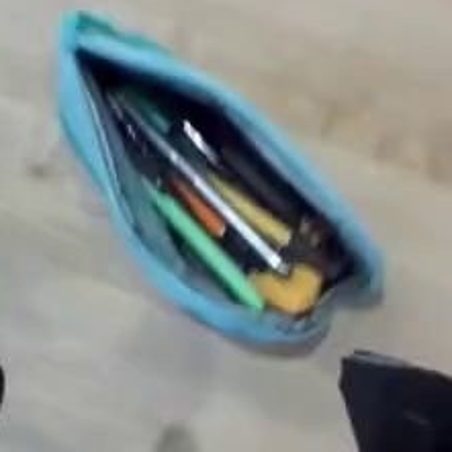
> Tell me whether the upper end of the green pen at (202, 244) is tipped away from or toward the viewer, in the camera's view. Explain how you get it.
Ends: upper (142, 178); lower (261, 309)
Axis, lower to upper (right, down, forward): (-0.67, -0.72, 0.17)
Result: Away
